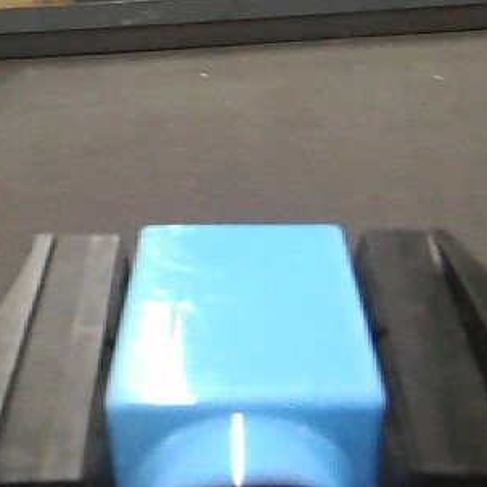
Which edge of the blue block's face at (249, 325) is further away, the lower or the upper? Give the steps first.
Normal (right, down, forward): (0.01, -0.83, -0.55)
Result: upper
